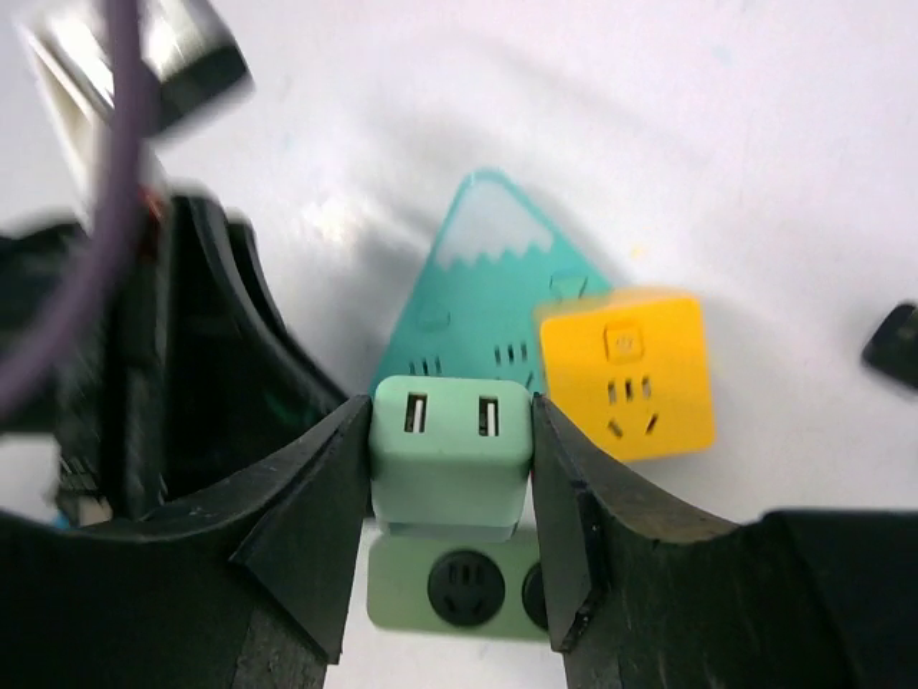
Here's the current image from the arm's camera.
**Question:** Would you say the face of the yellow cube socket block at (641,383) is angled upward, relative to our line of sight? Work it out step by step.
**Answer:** Normal (right, down, forward): [-0.08, 0.16, -0.98]
Result: no

